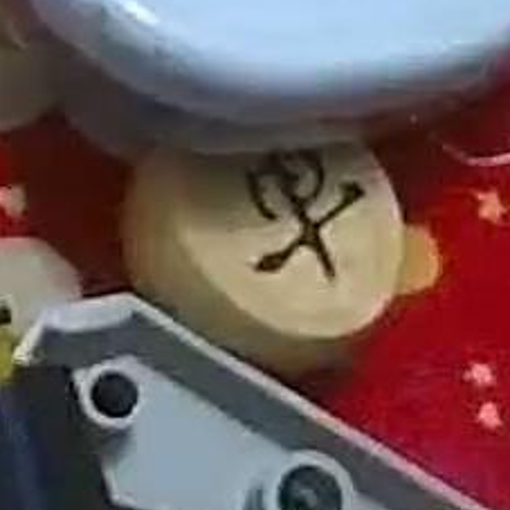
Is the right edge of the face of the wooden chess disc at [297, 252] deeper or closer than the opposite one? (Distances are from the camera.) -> deeper
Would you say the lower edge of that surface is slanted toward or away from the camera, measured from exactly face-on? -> toward the camera
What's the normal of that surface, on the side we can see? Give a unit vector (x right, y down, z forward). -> (0.50, -0.35, -0.79)
